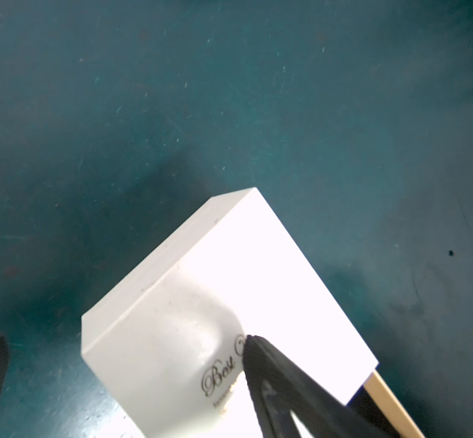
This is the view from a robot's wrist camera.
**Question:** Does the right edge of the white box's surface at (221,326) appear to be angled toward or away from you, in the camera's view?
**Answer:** Away.

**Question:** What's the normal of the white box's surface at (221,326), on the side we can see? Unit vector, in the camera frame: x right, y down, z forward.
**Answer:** (0.54, -0.03, -0.84)

